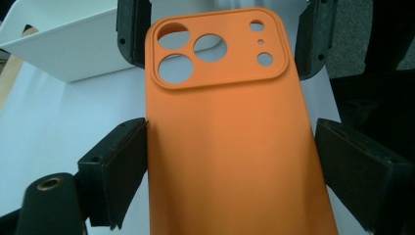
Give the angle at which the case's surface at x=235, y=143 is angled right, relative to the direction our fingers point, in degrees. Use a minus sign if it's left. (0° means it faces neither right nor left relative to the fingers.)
-2

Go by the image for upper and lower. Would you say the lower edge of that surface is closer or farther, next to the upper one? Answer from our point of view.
Closer.

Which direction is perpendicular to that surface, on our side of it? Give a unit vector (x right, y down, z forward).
x=-0.02, y=-0.28, z=-0.96

